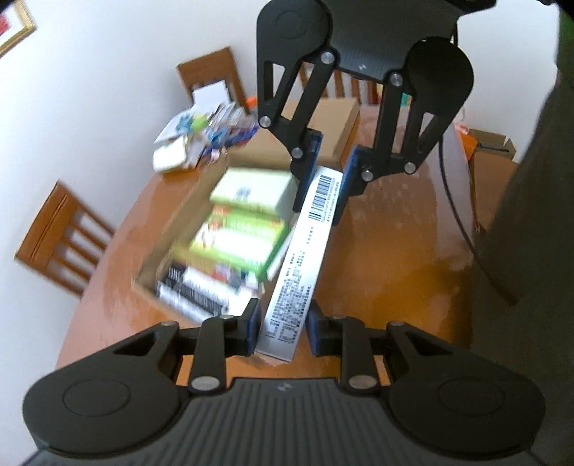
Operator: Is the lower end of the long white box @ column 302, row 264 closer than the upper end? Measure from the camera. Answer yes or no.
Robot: Yes.
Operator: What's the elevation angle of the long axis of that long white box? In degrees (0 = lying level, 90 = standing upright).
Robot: 4°.
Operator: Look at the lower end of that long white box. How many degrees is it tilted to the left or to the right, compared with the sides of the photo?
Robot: To the left by 16°.
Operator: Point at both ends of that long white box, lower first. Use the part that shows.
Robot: column 274, row 359 and column 328, row 168
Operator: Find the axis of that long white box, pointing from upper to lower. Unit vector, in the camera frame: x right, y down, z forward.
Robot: x=-0.28, y=0.86, z=-0.43
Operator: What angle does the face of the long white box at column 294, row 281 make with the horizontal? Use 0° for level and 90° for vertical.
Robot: 24°.
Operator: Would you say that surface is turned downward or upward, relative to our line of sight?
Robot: Upward.
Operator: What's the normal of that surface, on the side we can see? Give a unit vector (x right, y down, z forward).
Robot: x=0.08, y=-0.45, z=-0.89
